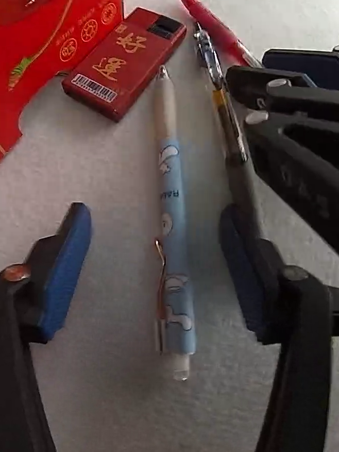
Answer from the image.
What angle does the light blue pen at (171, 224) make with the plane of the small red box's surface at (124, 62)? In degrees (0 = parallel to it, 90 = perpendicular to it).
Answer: 1 deg
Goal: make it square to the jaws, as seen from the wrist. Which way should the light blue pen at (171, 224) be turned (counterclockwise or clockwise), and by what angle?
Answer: turn it clockwise by 2 deg
